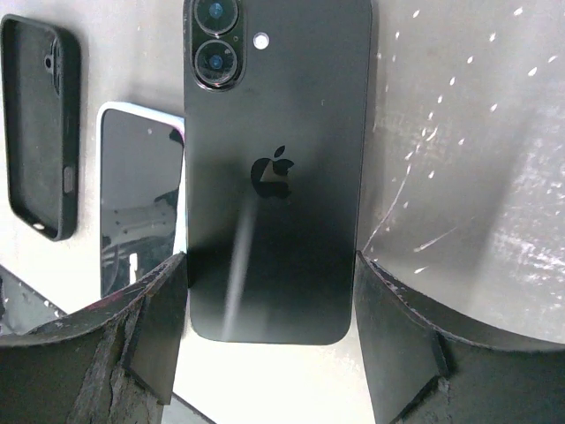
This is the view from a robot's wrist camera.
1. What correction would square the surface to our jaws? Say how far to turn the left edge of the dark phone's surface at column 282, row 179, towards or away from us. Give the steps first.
Normal (right, down, forward): x=-0.04, y=0.21, z=-0.98
Line between the fingertips: x=1.00, y=0.01, z=0.01
Result: Turn it 3° towards us
